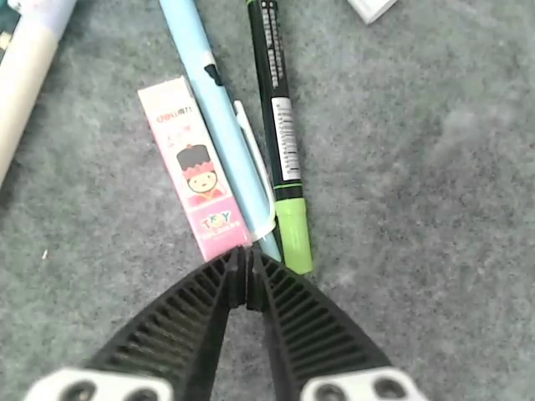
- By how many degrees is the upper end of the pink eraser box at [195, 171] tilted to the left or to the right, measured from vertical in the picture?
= left by 22°
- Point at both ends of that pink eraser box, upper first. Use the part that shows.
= [159, 83] and [229, 253]
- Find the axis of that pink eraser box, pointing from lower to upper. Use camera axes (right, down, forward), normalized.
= x=-0.38, y=-0.93, z=0.02
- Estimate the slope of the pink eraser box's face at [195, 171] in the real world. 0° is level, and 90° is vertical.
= 1°
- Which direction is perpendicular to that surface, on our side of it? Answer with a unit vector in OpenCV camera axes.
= x=0.11, y=-0.06, z=-0.99
